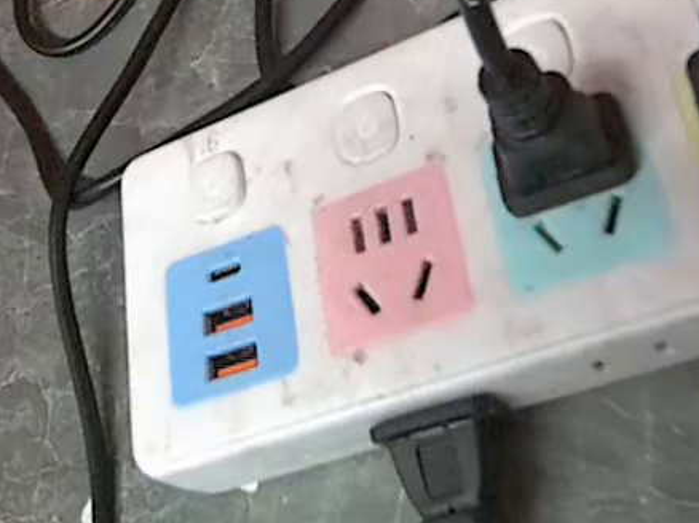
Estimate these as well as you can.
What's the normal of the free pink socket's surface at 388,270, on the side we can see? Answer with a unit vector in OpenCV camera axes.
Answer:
[-0.46, -0.28, -0.84]
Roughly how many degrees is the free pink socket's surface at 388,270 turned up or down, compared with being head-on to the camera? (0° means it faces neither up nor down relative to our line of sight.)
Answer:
Up by 18 degrees
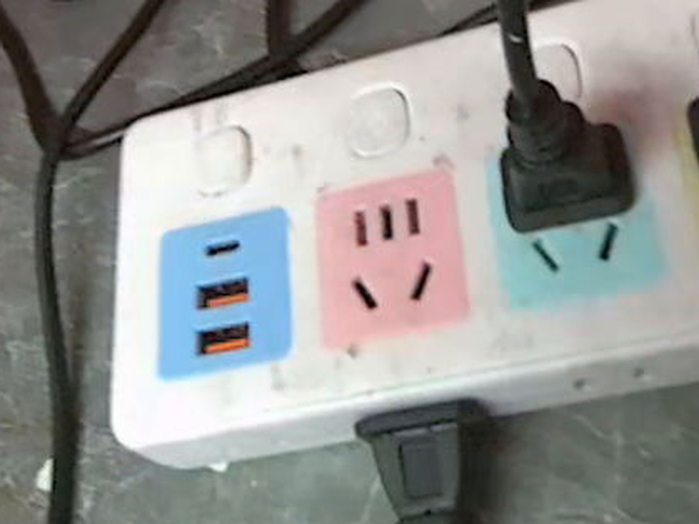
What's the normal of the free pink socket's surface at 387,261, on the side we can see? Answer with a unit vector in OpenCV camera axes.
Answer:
[-0.36, -0.30, -0.88]
